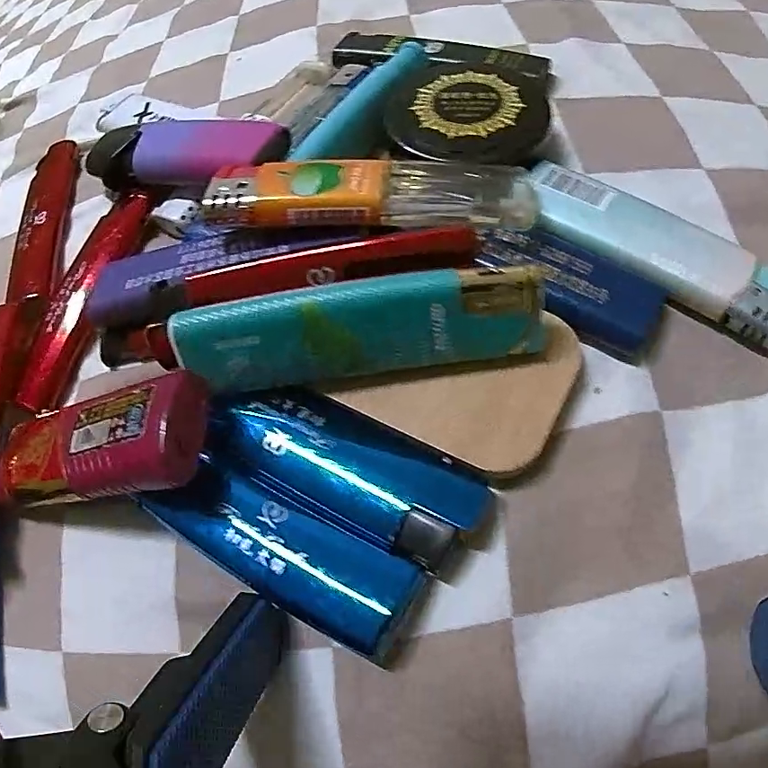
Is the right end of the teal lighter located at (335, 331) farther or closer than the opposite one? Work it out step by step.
Ends: right (544, 312); left (130, 362)
Axis, left to right (right, down, forward): [0.99, -0.10, -0.08]
Result: closer
